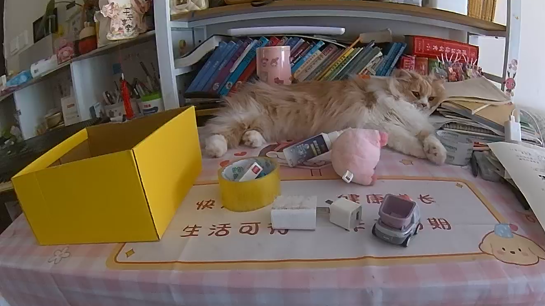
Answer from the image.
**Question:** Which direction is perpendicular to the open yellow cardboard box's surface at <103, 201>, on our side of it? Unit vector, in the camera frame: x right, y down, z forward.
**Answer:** (-0.06, 0.37, -0.93)

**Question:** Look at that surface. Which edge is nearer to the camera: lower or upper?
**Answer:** Upper

